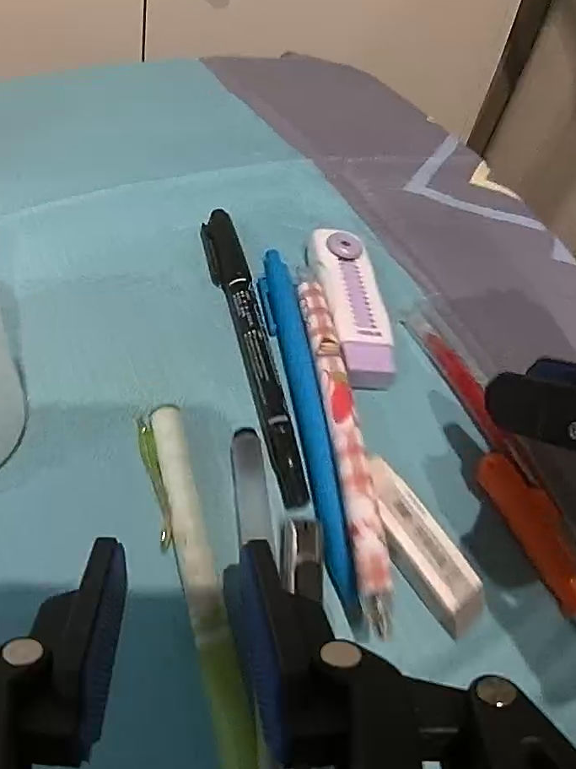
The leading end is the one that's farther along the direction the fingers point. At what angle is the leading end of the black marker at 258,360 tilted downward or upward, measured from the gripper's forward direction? Upward by 46 deg
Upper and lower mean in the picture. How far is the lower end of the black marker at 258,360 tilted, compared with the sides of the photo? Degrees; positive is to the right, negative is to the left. 16
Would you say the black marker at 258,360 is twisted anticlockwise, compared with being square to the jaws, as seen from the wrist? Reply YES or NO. YES
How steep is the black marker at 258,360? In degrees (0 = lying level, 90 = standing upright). 1 deg
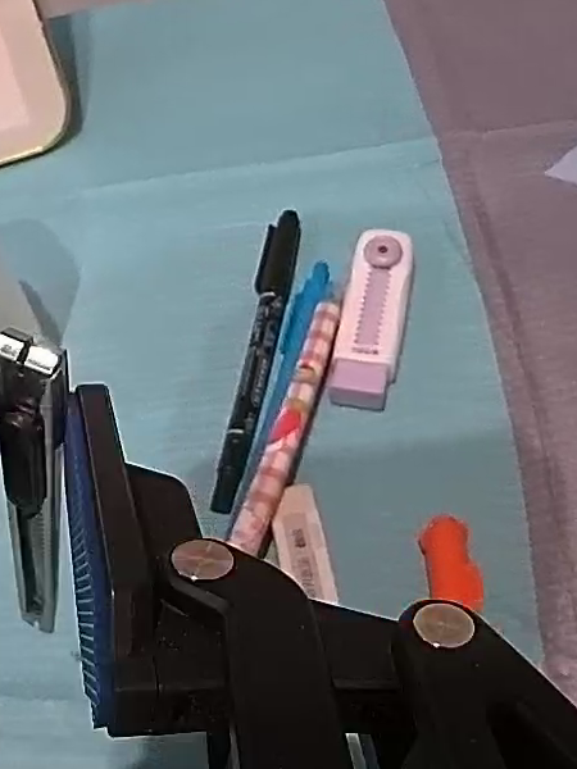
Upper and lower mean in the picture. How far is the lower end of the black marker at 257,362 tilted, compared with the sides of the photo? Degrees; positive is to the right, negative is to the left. -13
